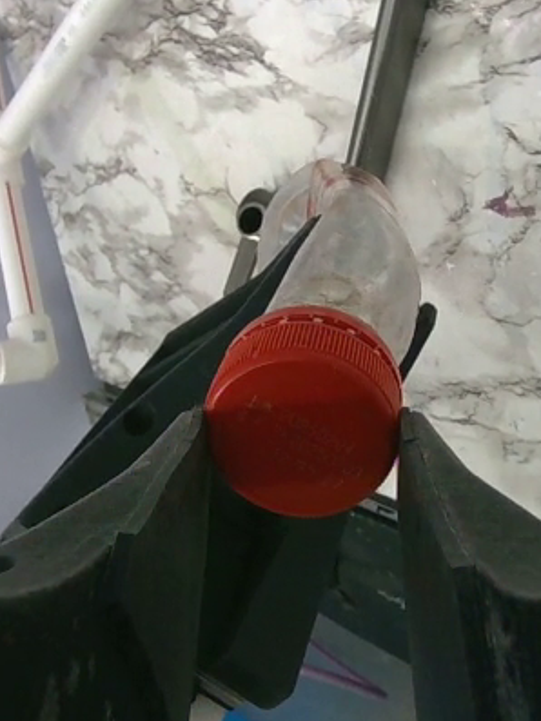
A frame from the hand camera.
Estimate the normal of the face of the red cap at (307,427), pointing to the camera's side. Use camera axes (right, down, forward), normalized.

x=-0.15, y=0.43, z=-0.89

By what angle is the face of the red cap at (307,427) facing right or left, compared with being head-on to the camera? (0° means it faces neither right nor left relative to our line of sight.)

left by 7°

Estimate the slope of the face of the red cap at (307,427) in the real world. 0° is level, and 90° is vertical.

40°

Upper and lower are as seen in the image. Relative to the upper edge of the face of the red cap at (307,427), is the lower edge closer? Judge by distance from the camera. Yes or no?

no

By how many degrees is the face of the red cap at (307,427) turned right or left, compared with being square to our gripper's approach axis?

left by 4°

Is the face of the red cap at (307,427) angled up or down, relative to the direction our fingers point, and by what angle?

up by 26°

